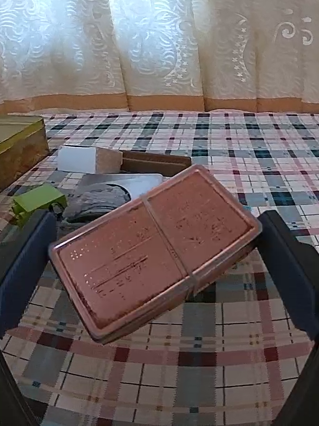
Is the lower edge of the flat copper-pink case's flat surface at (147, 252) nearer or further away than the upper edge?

Nearer

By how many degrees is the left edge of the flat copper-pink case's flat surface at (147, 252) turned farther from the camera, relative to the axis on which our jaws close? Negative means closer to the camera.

2

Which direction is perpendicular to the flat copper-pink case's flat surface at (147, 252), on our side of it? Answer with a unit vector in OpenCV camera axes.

x=-0.02, y=-0.51, z=-0.86

